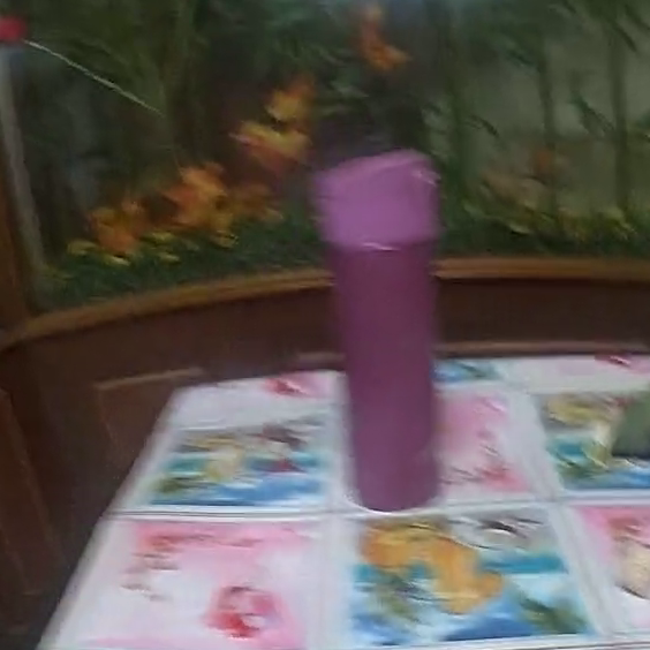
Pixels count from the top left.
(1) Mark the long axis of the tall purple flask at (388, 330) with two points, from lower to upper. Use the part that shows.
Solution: (399, 509) and (374, 153)
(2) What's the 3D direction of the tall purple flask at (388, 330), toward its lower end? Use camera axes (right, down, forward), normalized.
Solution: (0.10, 0.96, 0.27)
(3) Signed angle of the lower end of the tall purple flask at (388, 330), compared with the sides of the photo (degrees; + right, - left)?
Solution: 4
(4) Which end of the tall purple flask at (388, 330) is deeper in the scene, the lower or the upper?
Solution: lower
